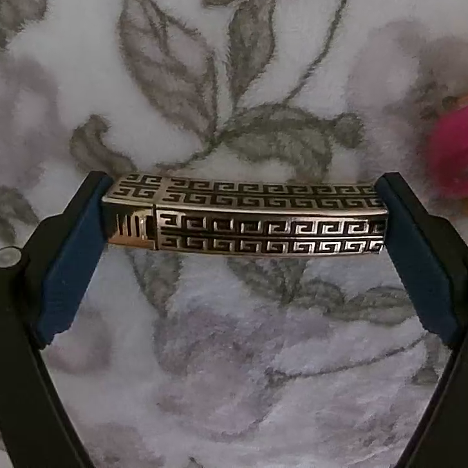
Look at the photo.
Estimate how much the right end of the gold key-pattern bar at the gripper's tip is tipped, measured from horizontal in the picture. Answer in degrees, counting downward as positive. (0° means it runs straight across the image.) 3
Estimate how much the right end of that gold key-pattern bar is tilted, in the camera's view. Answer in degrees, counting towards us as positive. -1
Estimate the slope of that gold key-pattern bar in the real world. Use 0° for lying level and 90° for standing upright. 1°
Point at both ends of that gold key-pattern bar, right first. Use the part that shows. (387, 220) and (101, 206)
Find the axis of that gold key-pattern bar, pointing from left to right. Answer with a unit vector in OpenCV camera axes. (1.00, 0.06, 0.00)
